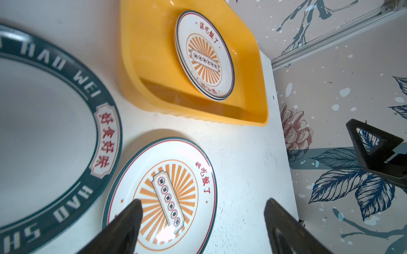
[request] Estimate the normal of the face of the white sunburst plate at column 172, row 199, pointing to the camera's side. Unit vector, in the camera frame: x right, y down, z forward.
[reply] x=0.70, y=-0.16, z=-0.70
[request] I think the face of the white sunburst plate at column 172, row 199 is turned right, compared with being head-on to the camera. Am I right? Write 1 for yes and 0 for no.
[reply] 1
